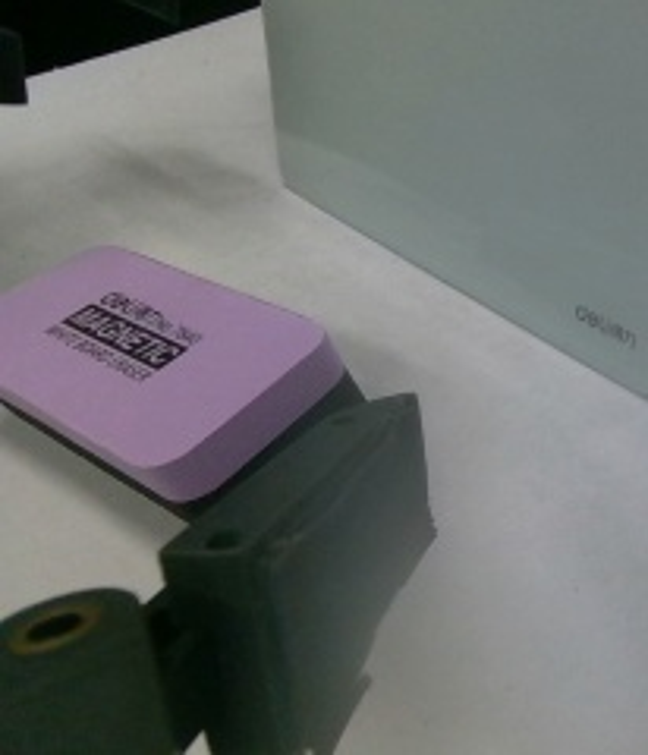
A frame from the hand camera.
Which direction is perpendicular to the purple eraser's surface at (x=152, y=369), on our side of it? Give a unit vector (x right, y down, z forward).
x=-0.40, y=-0.70, z=-0.59
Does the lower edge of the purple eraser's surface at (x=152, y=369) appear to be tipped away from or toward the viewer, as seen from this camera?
toward
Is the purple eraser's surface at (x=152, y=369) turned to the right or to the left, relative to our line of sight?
left
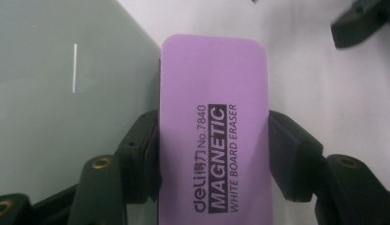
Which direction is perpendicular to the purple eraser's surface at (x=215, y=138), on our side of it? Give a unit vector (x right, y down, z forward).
x=0.12, y=-0.16, z=-0.98
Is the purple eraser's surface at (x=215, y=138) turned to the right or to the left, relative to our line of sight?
right
